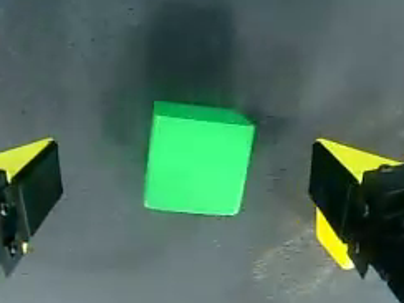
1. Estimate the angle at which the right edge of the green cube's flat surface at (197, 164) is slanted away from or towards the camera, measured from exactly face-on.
3 degrees away from the camera
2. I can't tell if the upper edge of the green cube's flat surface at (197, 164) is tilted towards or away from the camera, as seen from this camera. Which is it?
Towards the camera
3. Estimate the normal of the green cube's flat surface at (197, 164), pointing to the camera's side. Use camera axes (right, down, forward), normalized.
(0.06, 0.27, -0.96)
